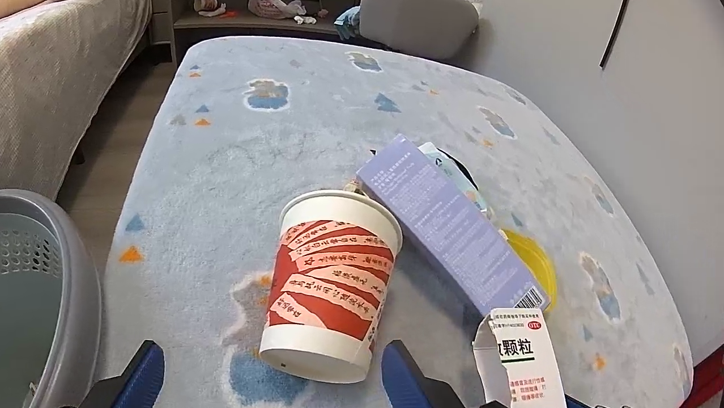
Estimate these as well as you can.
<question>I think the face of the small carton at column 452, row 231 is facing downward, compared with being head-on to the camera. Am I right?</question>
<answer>no</answer>
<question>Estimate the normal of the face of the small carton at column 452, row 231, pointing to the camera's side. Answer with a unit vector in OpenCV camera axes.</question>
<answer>[-0.07, -0.27, -0.96]</answer>
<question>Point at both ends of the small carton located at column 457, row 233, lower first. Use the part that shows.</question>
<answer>column 532, row 321 and column 374, row 152</answer>
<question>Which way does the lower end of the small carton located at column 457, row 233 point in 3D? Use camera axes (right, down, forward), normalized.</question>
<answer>[0.70, 0.67, -0.24]</answer>
